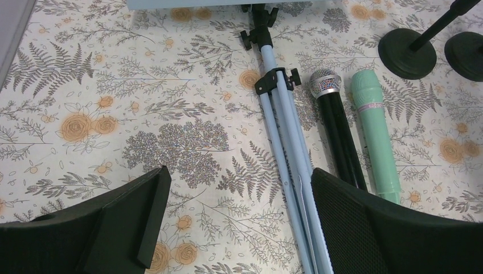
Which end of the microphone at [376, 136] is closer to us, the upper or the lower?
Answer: The lower end.
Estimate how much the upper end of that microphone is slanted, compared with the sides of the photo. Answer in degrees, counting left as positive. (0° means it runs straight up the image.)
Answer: 14
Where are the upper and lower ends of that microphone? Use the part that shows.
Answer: [359, 71] and [392, 204]
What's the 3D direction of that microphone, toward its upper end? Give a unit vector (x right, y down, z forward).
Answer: [-0.10, -0.96, 0.26]
